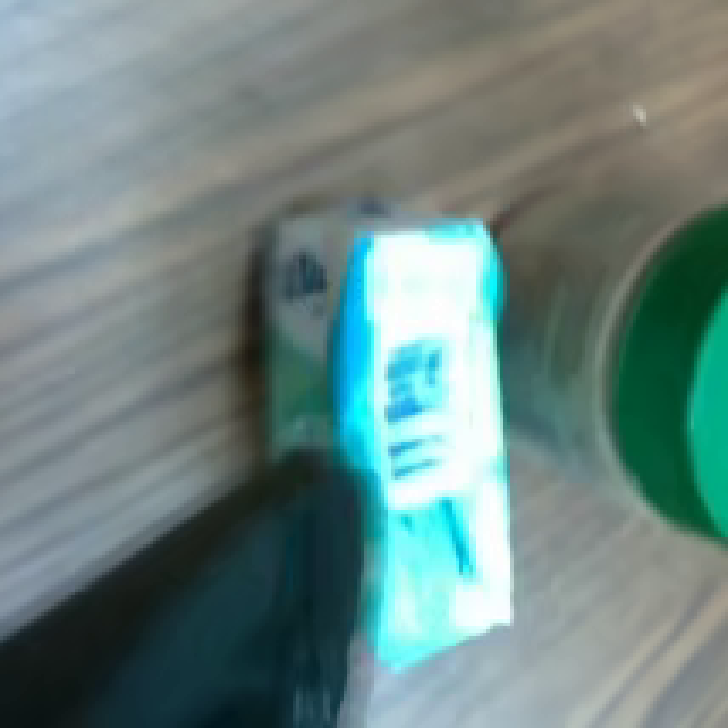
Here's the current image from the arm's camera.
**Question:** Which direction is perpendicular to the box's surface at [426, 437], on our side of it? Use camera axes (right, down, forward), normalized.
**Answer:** (0.34, 0.15, -0.93)

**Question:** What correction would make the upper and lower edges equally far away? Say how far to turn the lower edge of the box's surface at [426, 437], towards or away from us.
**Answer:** Turn it 12 degrees towards us.

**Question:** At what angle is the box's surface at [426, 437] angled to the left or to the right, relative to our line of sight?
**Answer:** 23 degrees to the right.

